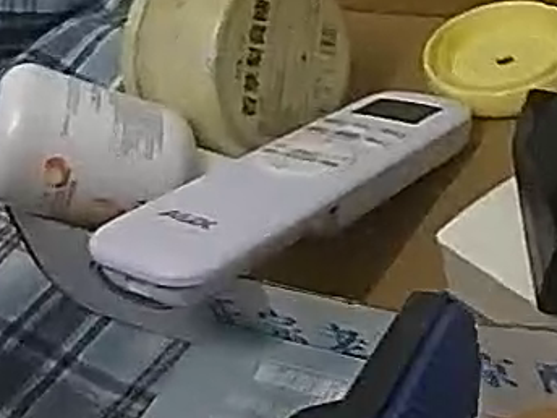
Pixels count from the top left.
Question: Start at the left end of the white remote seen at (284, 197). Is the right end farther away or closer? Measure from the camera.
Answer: Farther away

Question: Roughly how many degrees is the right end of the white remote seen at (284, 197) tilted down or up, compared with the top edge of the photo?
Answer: Up by 27°

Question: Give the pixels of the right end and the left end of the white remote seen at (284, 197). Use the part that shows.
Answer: (466, 105) and (106, 290)

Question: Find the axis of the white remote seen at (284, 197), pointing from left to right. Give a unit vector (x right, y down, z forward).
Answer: [0.64, -0.33, 0.69]

